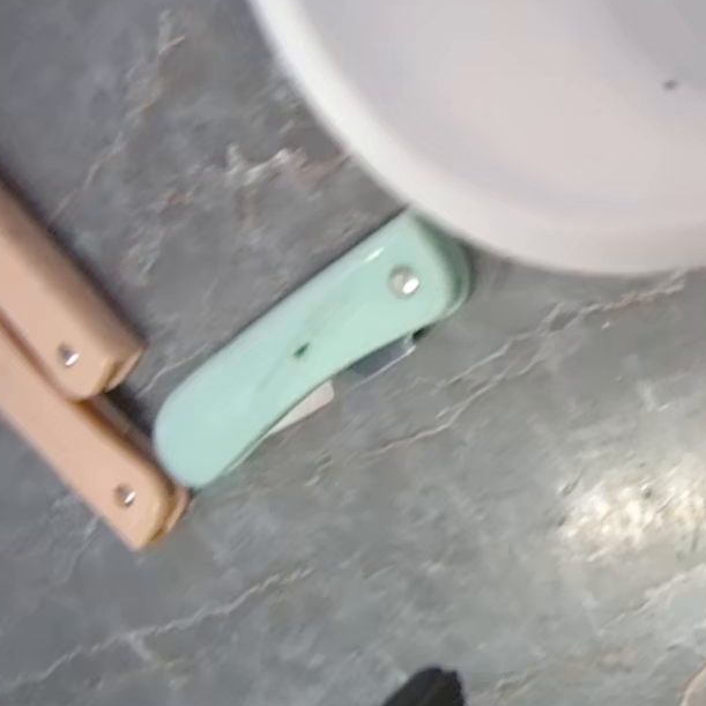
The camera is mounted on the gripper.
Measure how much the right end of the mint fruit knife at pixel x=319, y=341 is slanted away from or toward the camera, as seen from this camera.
Toward the camera by 44°

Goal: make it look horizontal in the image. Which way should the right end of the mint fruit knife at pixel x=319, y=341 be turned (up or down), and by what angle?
Turn it down by 37°

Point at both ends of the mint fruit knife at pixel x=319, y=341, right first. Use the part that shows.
x=454, y=240 and x=158, y=462

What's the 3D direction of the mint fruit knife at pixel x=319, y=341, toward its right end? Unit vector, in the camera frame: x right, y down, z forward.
[0.60, -0.46, -0.66]

